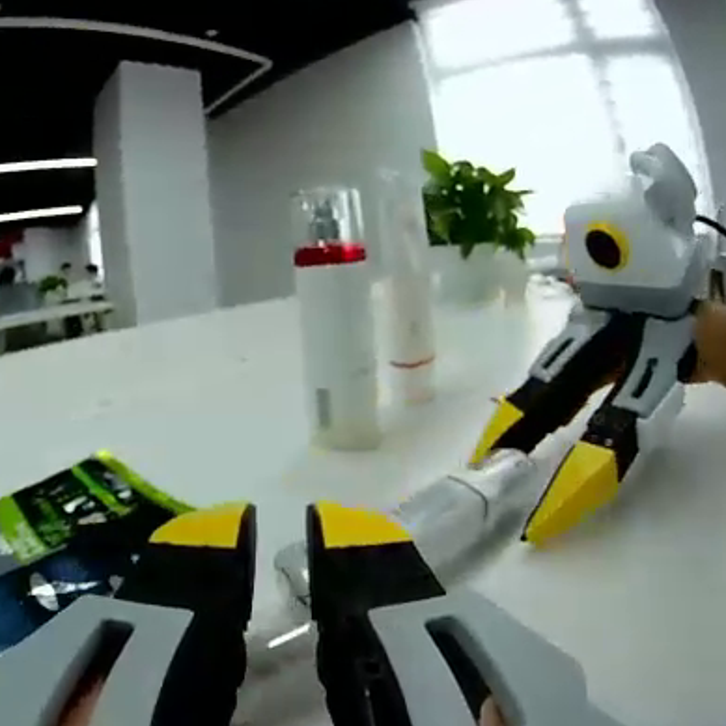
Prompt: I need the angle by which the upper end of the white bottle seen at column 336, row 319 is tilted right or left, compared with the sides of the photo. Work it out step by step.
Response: Ends: upper column 319, row 188; lower column 348, row 451
Result: left by 6°

